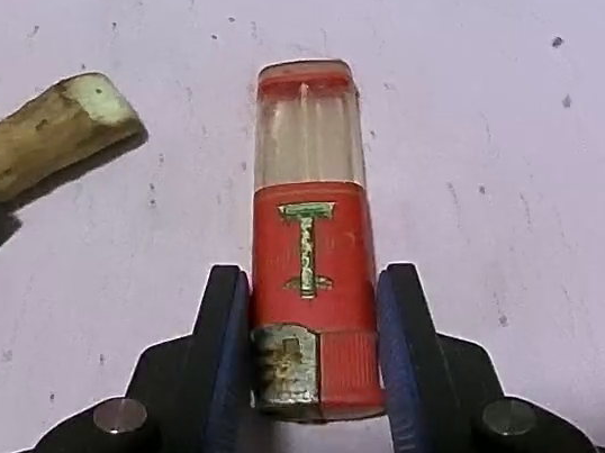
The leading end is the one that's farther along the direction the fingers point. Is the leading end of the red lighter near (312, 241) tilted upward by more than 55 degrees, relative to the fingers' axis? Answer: No.
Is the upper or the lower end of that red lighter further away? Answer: The upper end.
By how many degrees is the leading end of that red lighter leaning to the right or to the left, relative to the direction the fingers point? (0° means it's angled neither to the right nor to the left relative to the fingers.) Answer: To the left by 2 degrees.
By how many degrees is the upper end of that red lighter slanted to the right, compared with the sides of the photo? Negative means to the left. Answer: -2
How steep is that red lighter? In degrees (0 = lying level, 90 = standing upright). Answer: 3 degrees.
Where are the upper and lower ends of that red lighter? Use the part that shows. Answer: (304, 61) and (319, 421)
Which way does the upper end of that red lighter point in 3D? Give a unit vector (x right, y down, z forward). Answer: x=-0.03, y=-0.83, z=0.55
